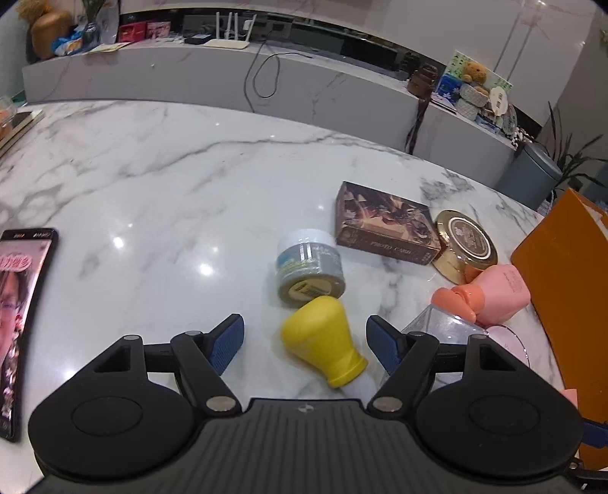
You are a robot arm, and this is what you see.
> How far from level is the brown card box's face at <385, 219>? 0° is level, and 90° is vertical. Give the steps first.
Normal (right, down, forward): x=0.21, y=-0.63, z=-0.75
Up: x=0.21, y=-0.63, z=-0.74
Result: 1 degree
